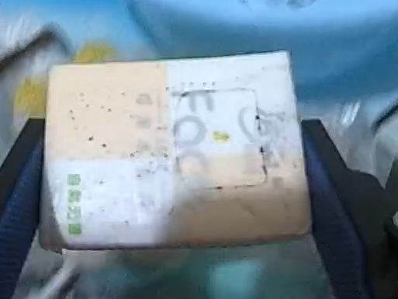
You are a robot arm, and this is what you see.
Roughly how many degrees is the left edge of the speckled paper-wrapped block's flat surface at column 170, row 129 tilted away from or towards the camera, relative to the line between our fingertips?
2 degrees away
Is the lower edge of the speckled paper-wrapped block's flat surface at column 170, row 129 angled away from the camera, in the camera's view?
No
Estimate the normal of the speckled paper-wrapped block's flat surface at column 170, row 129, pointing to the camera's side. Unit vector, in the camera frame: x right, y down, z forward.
[0.01, -0.37, -0.93]
